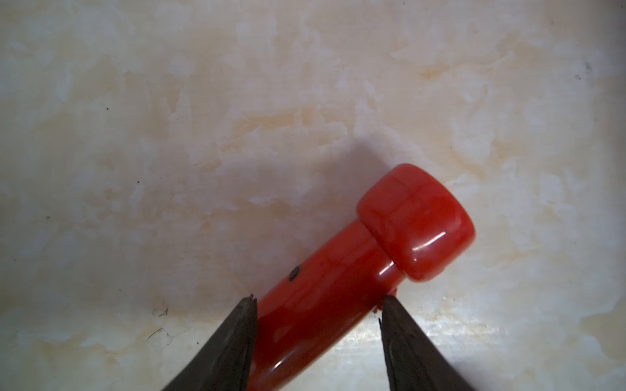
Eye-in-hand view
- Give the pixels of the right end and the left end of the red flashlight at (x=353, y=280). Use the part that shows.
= (x=454, y=197) and (x=240, y=372)
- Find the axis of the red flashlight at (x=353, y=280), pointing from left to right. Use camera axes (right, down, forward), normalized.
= [0.79, -0.61, -0.03]
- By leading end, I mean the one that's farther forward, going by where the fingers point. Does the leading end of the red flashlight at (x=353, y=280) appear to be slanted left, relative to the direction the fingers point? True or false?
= False.
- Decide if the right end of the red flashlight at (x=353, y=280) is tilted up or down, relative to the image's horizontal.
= Up.
